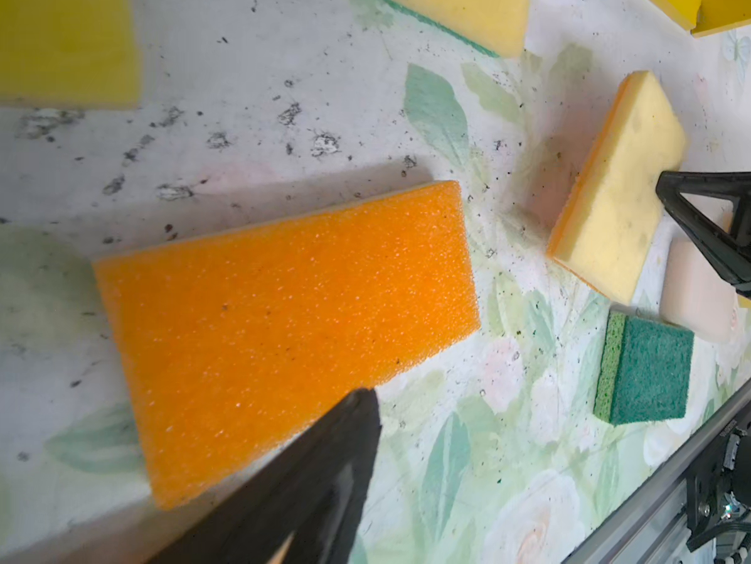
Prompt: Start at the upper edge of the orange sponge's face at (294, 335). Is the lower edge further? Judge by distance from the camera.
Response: yes

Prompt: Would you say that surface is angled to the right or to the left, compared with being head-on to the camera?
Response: right

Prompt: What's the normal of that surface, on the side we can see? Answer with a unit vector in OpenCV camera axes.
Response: (0.42, 0.13, -0.90)

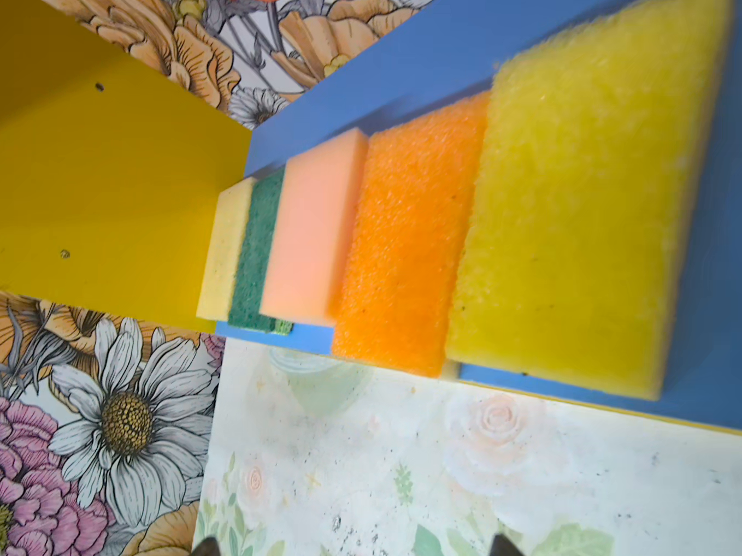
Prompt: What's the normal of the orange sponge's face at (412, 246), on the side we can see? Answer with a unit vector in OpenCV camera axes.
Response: (-0.67, -0.27, -0.69)

